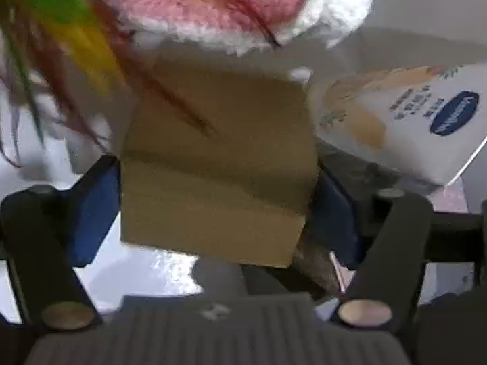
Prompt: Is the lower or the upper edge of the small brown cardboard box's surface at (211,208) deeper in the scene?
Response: The lower edge

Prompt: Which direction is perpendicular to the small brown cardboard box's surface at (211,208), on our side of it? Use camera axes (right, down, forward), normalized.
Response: (-0.01, 0.52, -0.86)

